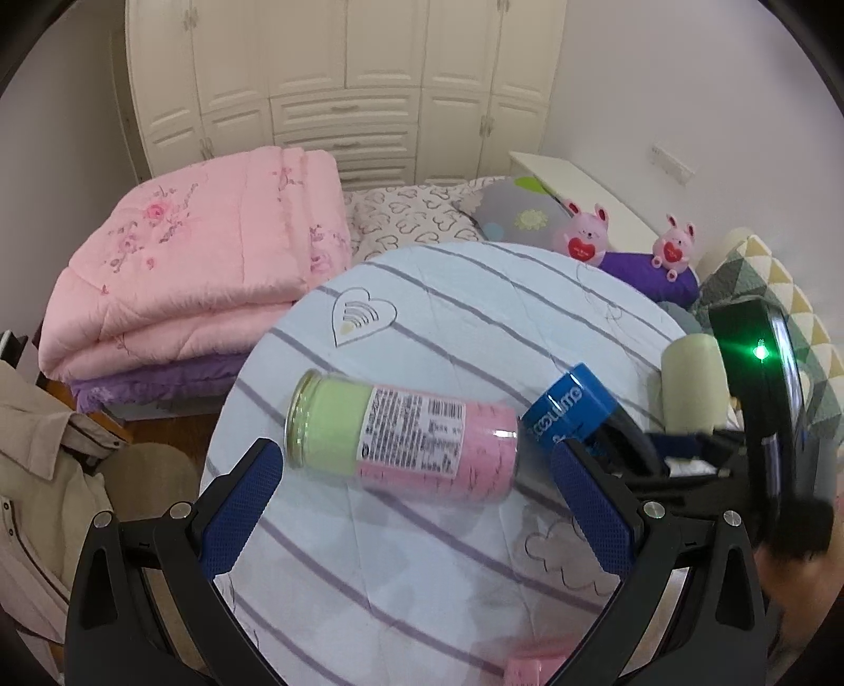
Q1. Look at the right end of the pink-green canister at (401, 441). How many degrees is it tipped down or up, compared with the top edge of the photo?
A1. down by 14 degrees

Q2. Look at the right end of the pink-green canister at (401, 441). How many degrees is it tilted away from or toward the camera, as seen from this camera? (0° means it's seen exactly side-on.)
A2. toward the camera by 2 degrees

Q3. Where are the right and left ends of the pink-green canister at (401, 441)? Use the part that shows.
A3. (516, 465) and (288, 409)

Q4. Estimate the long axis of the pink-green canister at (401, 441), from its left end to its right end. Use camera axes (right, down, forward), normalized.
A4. (0.97, 0.22, -0.05)

